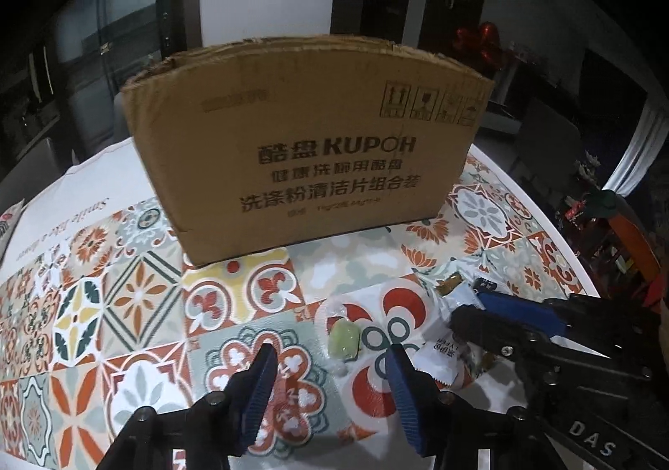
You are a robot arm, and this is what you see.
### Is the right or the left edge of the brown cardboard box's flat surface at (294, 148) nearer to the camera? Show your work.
Normal (right, down, forward): [0.32, 0.73, -0.60]
Result: the left edge

